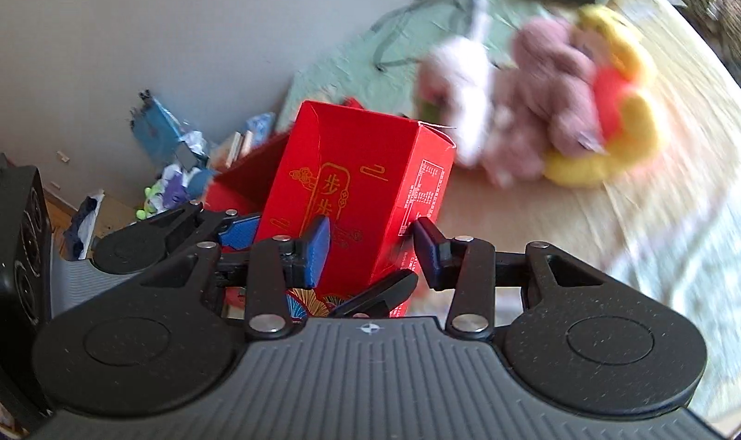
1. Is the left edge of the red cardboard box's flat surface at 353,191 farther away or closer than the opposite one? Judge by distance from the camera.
farther away
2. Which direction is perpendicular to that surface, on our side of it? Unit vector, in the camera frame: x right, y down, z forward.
x=-0.46, y=-0.05, z=-0.89
